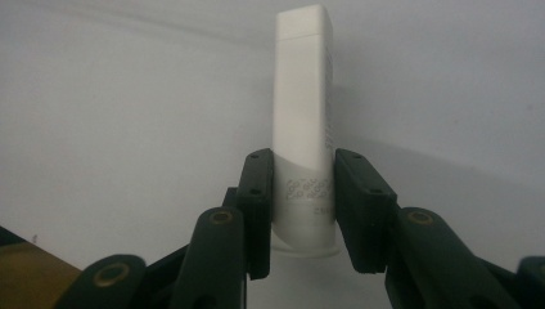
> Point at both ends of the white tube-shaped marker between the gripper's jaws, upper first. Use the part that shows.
(x=303, y=6) and (x=302, y=257)
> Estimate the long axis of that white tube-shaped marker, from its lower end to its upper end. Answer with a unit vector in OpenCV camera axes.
x=0.01, y=-1.00, z=0.02
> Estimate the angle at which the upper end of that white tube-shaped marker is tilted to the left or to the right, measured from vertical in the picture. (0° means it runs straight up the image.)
0 deg
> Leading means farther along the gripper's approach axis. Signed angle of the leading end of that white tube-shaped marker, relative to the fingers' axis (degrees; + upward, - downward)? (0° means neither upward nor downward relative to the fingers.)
71
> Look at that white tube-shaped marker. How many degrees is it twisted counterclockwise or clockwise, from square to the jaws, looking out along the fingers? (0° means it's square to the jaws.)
0 deg
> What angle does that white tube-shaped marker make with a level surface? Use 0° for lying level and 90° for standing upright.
4 deg
